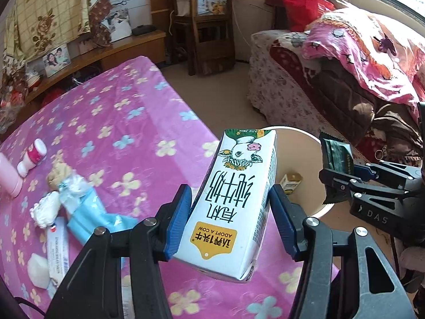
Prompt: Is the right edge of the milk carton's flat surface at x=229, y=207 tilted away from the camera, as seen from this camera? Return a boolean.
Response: False

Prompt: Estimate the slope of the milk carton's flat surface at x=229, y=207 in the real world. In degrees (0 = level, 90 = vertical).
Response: 9 degrees

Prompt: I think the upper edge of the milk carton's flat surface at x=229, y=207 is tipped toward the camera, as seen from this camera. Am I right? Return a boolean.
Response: False

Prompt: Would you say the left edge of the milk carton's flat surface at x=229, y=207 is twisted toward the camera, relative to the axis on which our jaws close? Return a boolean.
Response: False

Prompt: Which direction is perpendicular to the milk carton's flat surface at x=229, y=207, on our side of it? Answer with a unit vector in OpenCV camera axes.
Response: x=-0.20, y=-0.61, z=-0.77

